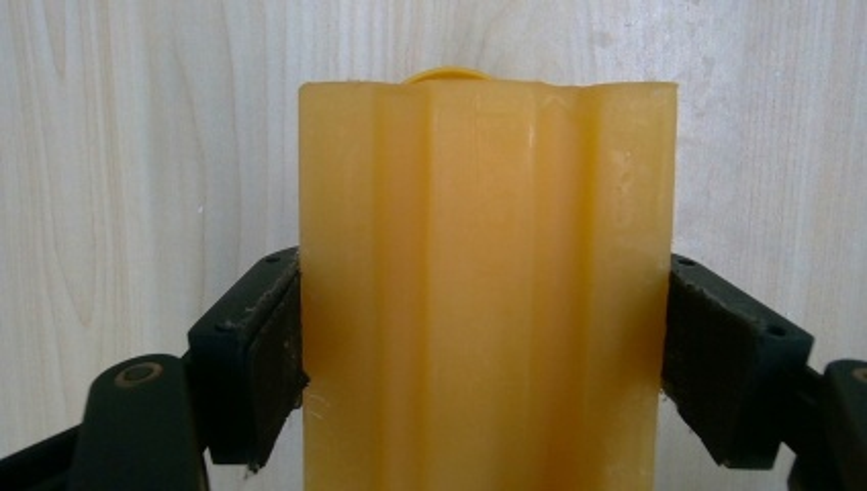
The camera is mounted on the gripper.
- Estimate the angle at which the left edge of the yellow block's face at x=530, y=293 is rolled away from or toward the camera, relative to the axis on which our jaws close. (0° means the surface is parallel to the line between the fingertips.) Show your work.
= Normal (right, down, forward): [0.06, 0.14, -0.99]
Line between the fingertips: [1.00, 0.00, 0.00]
Result: 4 degrees toward the camera
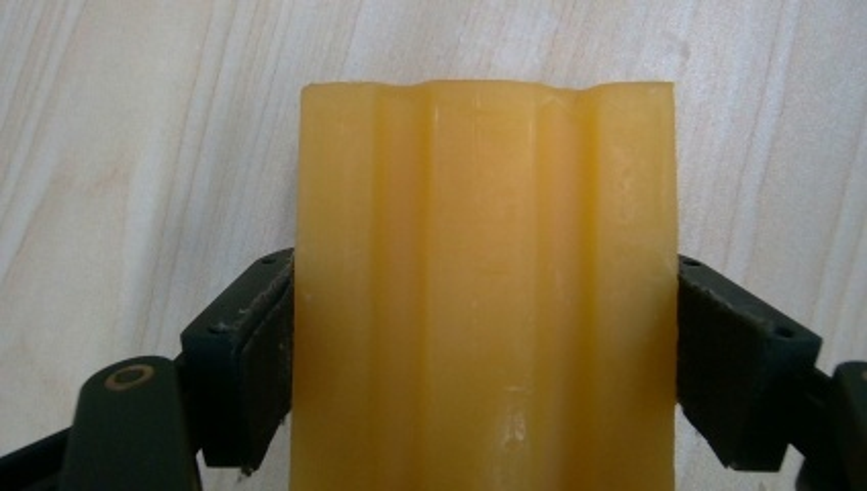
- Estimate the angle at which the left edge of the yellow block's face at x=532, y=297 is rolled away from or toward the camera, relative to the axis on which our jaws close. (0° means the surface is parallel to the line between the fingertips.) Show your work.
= Normal (right, down, forward): [0.04, -0.01, -1.00]
Line between the fingertips: [1.00, 0.00, 0.00]
Result: 2 degrees toward the camera
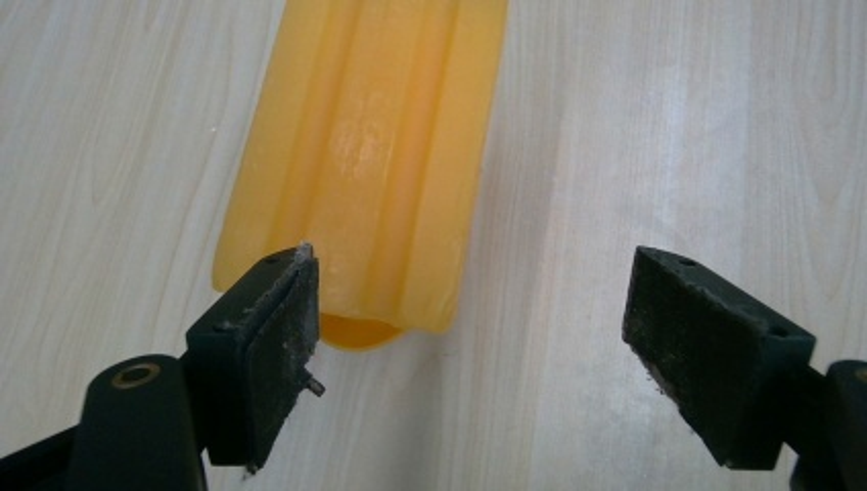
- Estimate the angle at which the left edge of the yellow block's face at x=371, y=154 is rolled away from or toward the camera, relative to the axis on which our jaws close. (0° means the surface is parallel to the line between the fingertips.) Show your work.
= Normal (right, down, forward): [-0.06, -0.17, -0.98]
Line between the fingertips: [1.00, 0.00, 0.00]
Result: 3 degrees away from the camera
